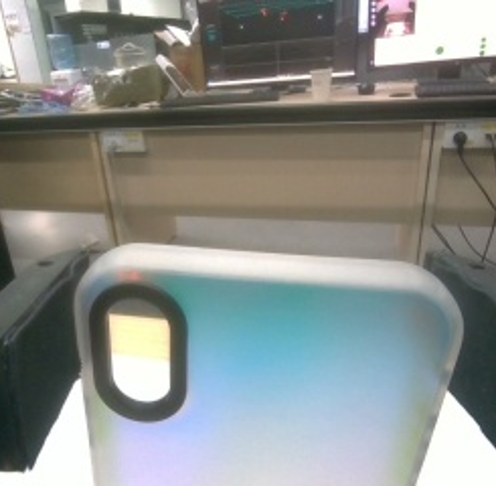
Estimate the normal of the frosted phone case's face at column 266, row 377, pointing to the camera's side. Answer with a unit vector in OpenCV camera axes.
[0.00, 0.30, -0.96]
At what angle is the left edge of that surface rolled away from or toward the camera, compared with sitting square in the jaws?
4° away from the camera
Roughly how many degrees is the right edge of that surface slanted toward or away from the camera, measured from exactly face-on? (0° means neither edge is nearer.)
2° away from the camera
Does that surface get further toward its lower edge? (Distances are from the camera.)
yes
